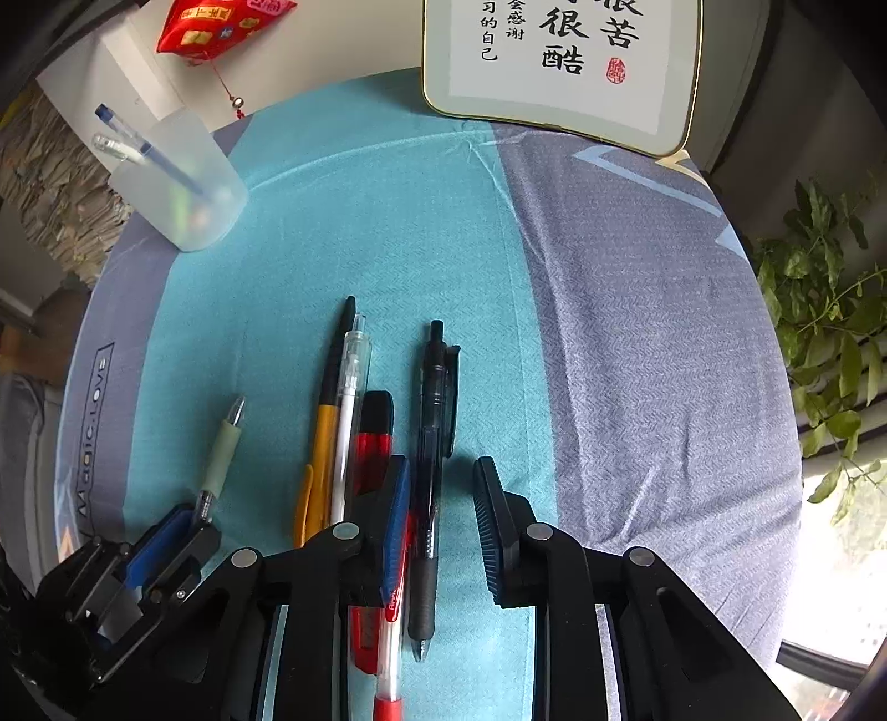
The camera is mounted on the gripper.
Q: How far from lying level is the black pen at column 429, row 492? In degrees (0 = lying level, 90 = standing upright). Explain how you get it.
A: Ends: lower column 416, row 660; upper column 443, row 320
Axis, upper to lower (right, down, forward): x=-0.07, y=0.93, z=-0.37
Up: x=-0.12, y=-0.35, z=-0.93
Result: 2°
